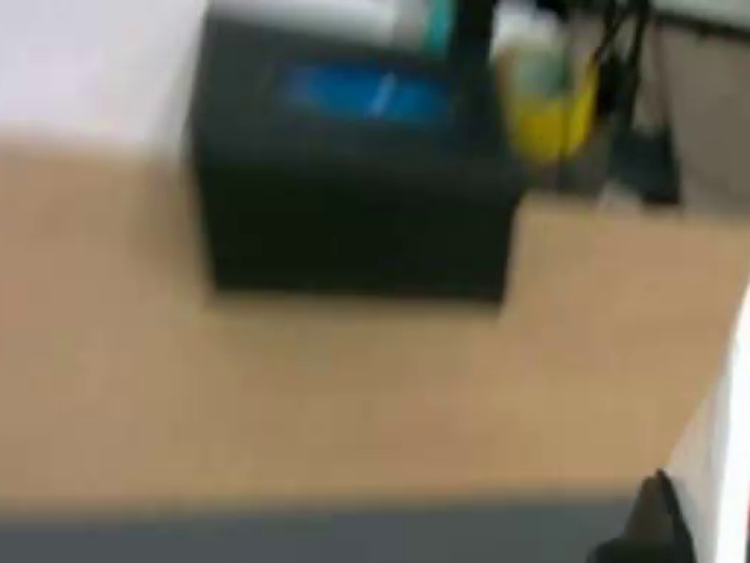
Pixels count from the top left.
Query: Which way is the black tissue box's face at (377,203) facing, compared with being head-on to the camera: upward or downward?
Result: down
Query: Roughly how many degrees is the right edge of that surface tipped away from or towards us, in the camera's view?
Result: away by 1°
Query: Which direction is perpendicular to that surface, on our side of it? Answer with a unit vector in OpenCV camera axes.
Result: (0.01, 0.61, -0.79)
